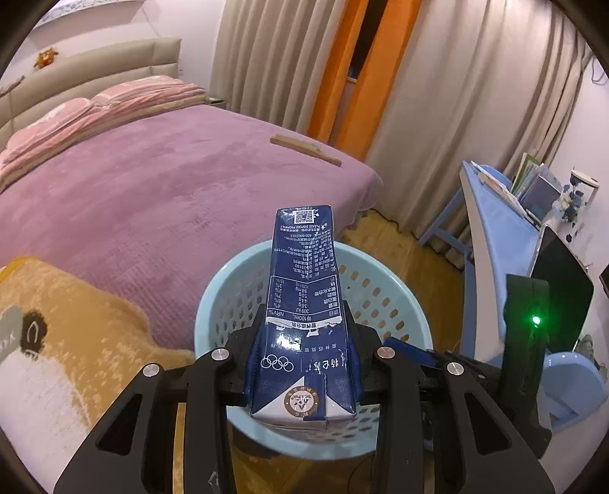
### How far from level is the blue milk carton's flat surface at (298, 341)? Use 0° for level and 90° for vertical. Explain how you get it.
Normal (right, down, forward): x=-0.03, y=-0.73, z=-0.68
Up: x=0.23, y=-0.70, z=-0.68
Result: 15 degrees

